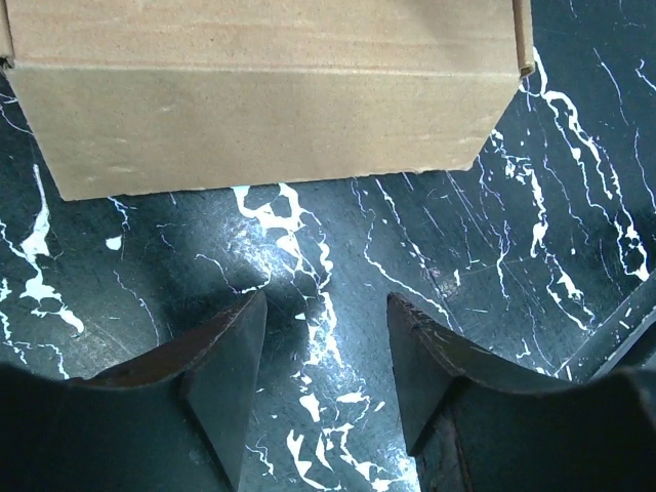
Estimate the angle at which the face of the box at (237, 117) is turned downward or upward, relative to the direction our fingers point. 13° down
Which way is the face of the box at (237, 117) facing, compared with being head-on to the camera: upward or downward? Down
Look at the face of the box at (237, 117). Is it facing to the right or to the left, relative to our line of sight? Right
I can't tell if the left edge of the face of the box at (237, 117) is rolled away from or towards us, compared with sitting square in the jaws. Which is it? Towards
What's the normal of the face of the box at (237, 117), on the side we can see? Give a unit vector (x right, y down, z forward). [0.27, 0.86, -0.45]
